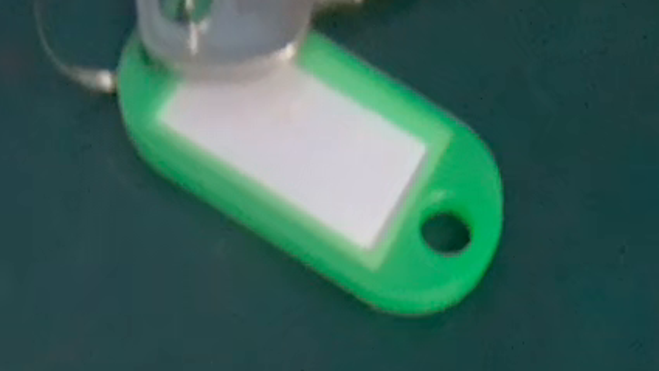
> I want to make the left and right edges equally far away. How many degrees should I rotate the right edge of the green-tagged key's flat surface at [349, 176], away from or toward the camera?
0°.
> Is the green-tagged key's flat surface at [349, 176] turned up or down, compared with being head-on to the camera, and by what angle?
Up by 31°.
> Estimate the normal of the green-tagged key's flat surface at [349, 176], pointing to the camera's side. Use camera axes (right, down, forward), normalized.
[-0.02, -0.51, -0.86]
